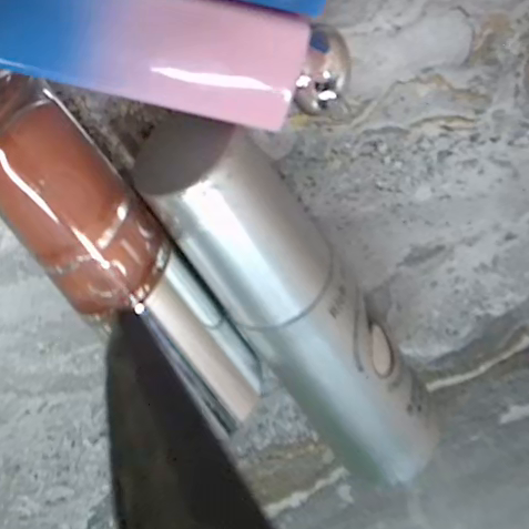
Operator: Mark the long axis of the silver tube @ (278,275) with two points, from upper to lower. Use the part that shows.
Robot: (169,118) and (415,475)
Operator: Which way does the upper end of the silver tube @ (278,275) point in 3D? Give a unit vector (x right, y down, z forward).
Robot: x=-0.46, y=-0.63, z=-0.62
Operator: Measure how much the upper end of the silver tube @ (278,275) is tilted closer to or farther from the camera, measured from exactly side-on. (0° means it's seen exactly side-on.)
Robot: Closer by 42 degrees
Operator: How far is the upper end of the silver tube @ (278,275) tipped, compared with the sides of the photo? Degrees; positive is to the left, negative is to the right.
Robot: 35
